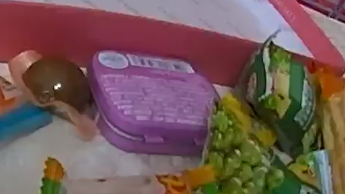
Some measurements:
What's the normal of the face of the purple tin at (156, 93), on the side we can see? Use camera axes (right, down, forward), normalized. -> [0.37, -0.73, -0.58]
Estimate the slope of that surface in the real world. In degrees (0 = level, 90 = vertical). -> 3 deg
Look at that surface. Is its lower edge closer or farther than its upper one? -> closer
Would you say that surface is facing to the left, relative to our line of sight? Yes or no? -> no
